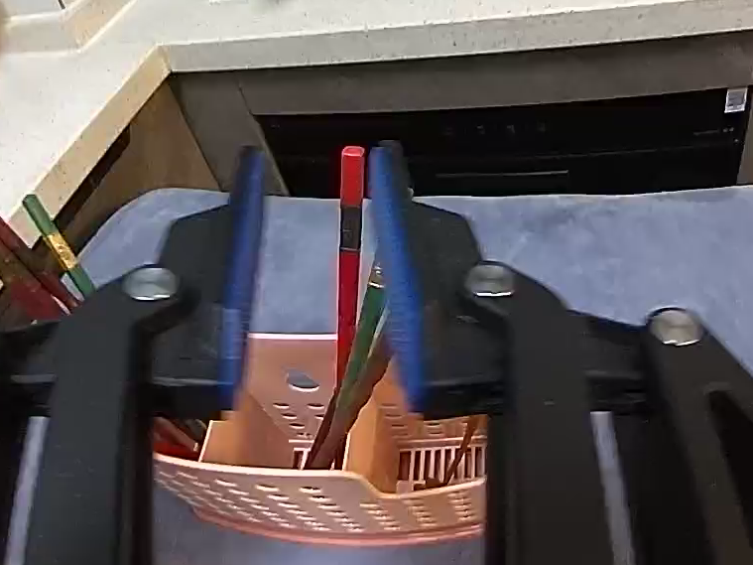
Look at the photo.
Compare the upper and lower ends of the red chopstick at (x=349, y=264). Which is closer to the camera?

upper

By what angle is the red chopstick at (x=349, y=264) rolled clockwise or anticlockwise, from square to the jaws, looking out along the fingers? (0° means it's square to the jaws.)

0 degrees

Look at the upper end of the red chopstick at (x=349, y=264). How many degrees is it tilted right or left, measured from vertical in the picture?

right by 3 degrees

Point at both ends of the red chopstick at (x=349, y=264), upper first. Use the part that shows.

(x=353, y=146) and (x=343, y=382)

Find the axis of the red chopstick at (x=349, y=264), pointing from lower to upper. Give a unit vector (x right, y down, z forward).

[0.05, -0.80, -0.59]

